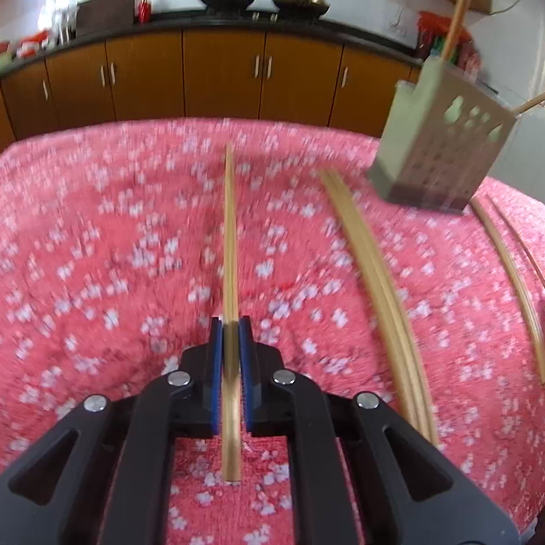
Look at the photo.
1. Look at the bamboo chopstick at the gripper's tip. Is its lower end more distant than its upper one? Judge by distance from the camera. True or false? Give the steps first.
Ends: lower (231, 481); upper (230, 143)
Axis, upper to lower (right, down, forward): x=0.10, y=0.80, z=-0.59
Result: False
